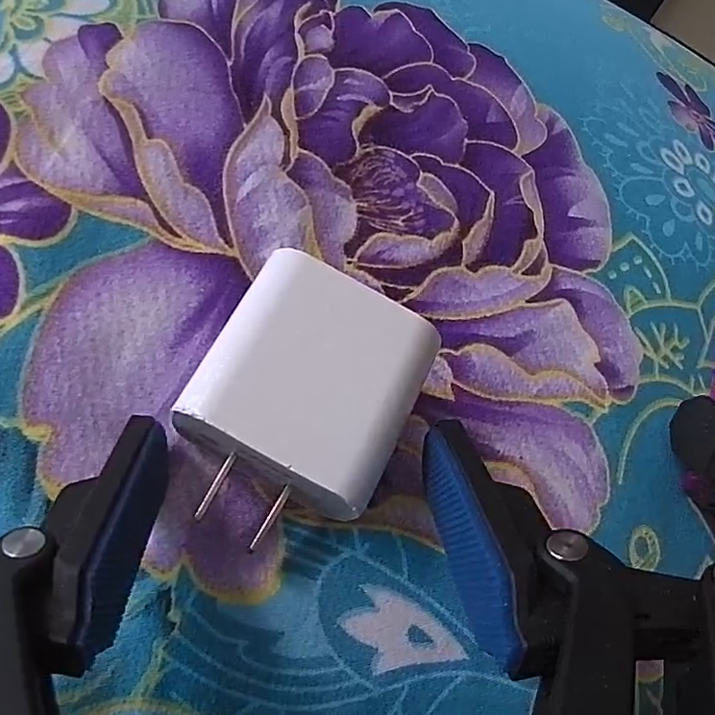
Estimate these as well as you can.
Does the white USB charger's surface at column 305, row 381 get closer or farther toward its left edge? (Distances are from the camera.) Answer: closer
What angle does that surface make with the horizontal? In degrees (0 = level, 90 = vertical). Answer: 6 deg
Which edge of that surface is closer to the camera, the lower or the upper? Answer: lower
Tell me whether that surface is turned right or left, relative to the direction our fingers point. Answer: right
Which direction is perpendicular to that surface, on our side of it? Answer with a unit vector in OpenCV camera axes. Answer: [0.24, -0.34, -0.91]
